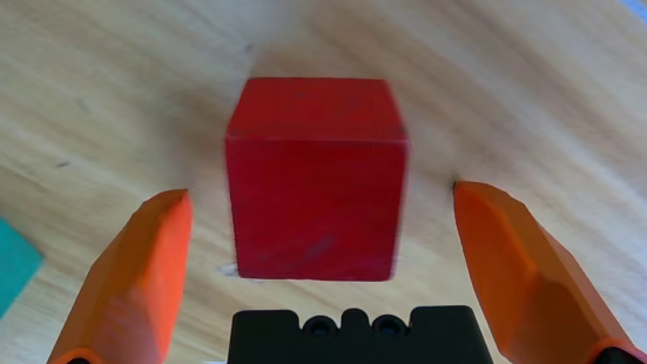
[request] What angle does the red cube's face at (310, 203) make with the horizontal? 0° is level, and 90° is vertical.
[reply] 1°
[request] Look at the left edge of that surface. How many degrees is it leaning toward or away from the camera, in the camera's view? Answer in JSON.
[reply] {"direction": "away", "degrees": 2}
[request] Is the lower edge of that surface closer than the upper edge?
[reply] no
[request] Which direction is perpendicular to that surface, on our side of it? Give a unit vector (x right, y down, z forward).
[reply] x=0.00, y=0.51, z=-0.86
